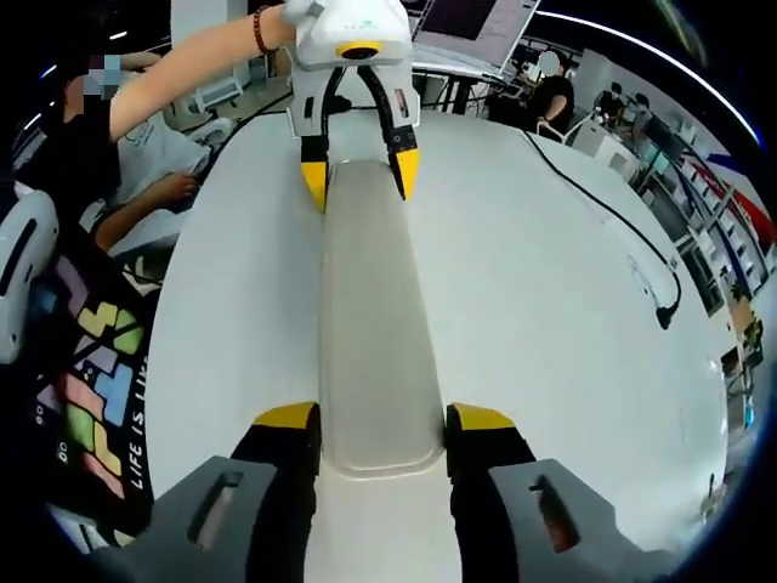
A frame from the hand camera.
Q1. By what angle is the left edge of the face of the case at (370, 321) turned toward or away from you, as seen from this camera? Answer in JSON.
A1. {"direction": "toward", "degrees": 1}

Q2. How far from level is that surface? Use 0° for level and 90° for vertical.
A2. 3°

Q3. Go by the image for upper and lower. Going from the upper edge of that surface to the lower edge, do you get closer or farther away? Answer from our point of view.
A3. Closer

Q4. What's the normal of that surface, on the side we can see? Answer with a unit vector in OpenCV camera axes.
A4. (0.07, -0.53, -0.84)

